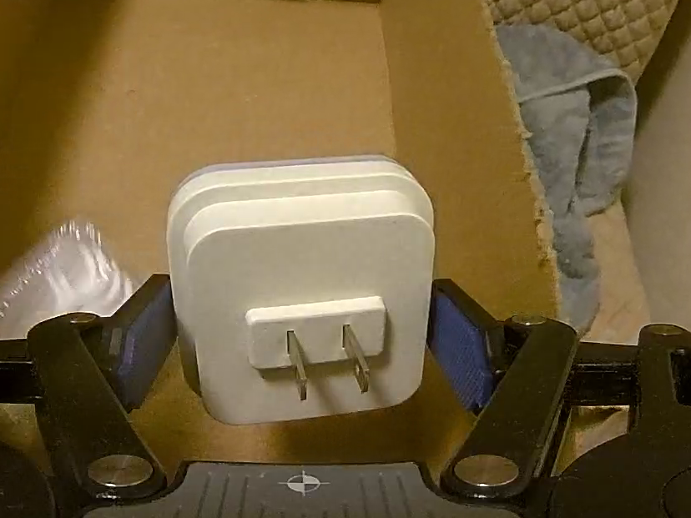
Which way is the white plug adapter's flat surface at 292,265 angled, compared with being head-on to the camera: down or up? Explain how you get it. Normal (right, down, forward): [0.17, 0.41, -0.90]
Result: Down
